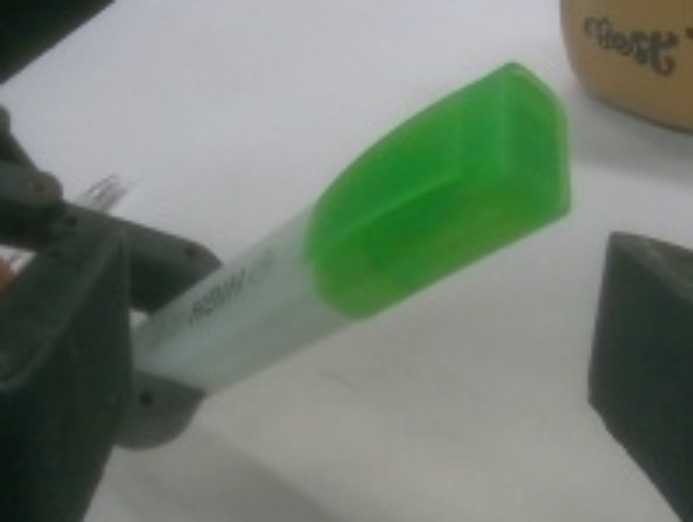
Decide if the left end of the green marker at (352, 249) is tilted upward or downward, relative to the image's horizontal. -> Downward.
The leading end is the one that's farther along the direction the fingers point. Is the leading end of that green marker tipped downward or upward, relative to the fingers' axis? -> Downward.
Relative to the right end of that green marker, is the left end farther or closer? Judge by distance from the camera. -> Farther.
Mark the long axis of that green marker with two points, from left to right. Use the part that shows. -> (144, 375) and (568, 118)
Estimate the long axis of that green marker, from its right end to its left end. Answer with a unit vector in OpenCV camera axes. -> [-0.64, 0.38, 0.67]
